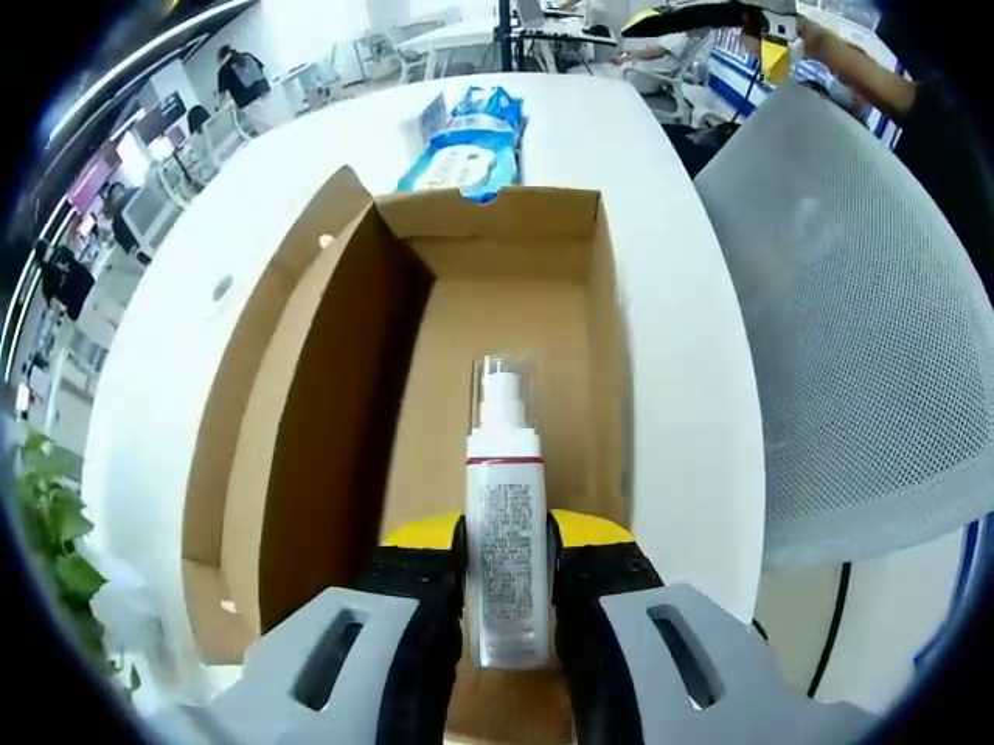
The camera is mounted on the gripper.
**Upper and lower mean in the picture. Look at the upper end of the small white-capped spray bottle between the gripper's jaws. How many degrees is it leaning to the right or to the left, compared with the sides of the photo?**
To the left by 2°

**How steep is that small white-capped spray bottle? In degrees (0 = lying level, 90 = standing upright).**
5°

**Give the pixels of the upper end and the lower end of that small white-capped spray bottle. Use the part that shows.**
501,355 and 511,669

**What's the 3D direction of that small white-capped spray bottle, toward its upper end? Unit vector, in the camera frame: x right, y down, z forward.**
[-0.01, -0.88, 0.48]

